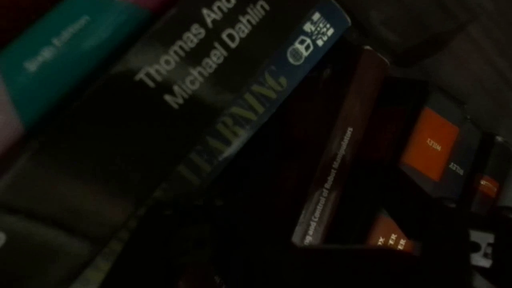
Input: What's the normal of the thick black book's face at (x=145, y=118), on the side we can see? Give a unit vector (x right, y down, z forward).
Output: x=0.33, y=0.03, z=-0.94
